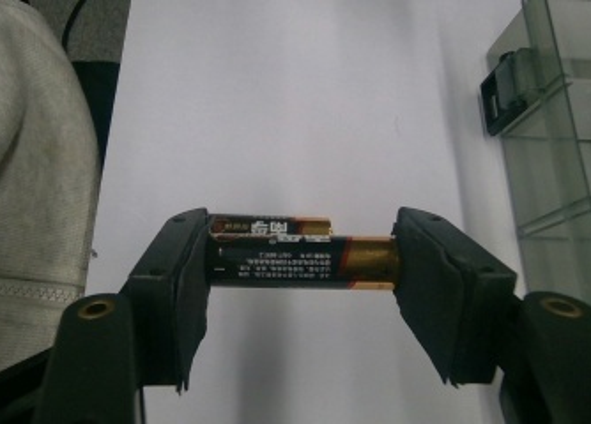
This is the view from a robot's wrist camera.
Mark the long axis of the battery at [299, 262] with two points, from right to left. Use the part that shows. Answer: [397, 264] and [205, 260]
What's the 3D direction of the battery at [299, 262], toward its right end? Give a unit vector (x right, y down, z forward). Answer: x=1.00, y=0.02, z=0.04
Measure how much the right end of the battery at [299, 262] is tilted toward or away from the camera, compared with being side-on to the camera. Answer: 3° away
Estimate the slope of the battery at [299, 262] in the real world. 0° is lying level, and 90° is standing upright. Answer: 4°
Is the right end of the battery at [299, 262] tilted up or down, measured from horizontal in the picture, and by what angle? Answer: 1° down
